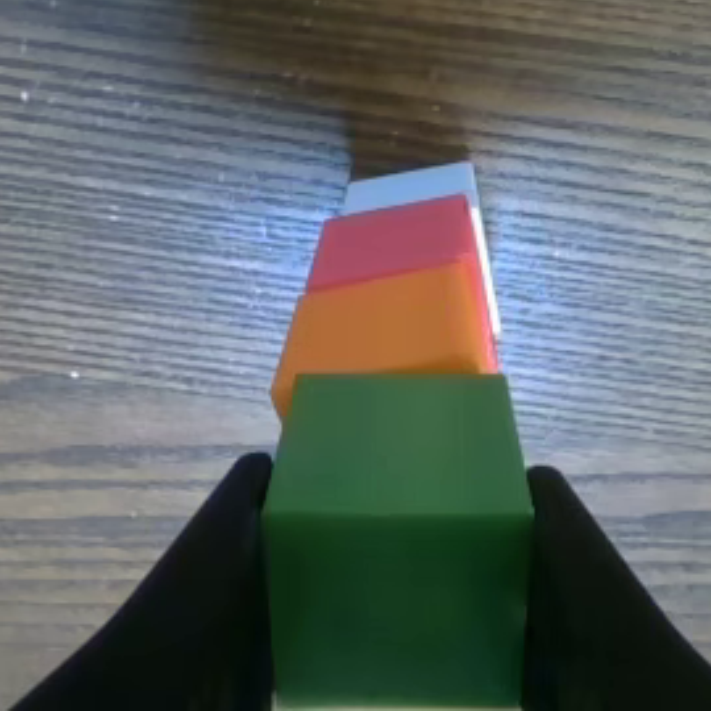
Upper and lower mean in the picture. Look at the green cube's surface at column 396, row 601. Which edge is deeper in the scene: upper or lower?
lower
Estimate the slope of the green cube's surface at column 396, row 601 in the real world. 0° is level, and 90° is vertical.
12 deg
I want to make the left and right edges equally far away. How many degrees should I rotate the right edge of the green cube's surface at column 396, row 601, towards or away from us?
0 deg
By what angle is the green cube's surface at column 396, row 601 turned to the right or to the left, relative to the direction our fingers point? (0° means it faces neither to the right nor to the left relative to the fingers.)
0 deg
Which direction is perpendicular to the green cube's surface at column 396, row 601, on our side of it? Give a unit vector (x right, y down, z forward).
[-0.05, 0.32, -0.95]
